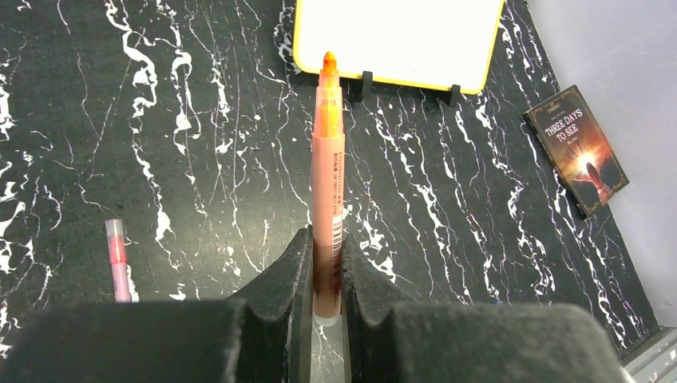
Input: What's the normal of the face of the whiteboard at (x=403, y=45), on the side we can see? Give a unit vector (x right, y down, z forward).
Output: [0.41, 0.27, -0.87]
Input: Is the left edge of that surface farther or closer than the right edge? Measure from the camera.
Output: Closer.
